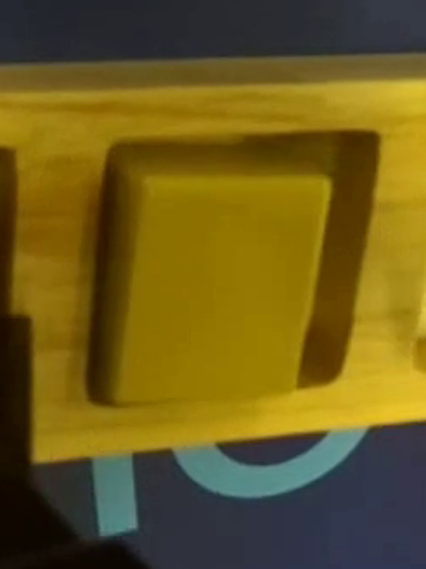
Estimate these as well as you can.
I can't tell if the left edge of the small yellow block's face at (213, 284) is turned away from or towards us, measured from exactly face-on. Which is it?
Towards.
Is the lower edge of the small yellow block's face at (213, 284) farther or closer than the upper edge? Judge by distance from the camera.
Farther.
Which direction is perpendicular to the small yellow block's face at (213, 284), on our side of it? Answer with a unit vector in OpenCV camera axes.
x=0.39, y=0.48, z=-0.79
